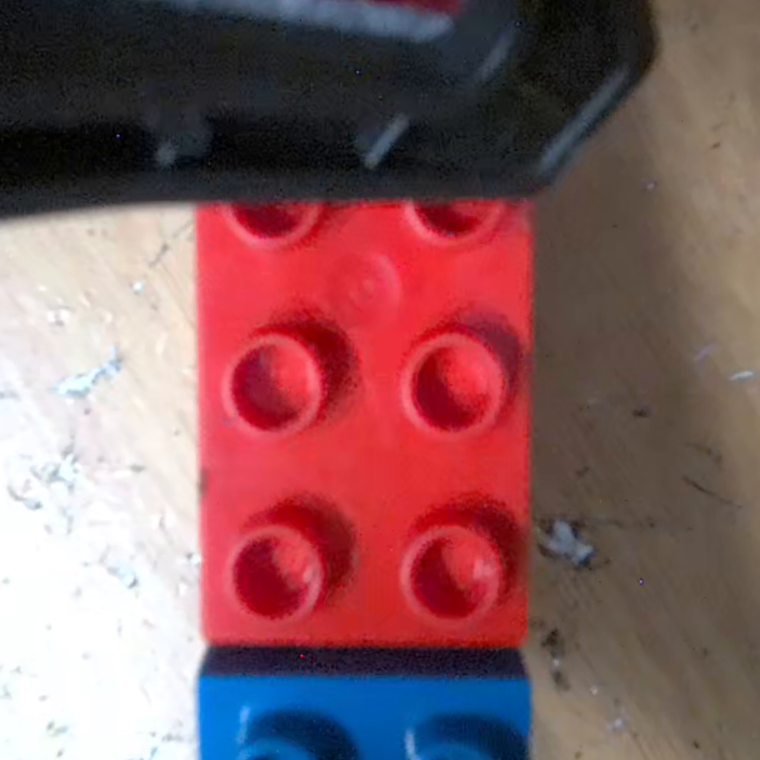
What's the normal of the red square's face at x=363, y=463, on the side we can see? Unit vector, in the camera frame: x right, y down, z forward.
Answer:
(0.02, 0.08, -1.00)
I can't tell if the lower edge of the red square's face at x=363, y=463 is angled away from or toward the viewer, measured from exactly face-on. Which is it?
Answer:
away
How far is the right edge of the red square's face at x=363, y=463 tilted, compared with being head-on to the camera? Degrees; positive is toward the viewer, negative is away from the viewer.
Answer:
0
